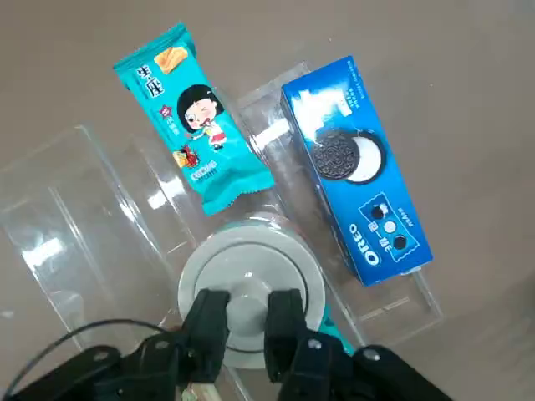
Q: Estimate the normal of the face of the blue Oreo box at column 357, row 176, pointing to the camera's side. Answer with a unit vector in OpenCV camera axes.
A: [-0.03, 0.05, -1.00]
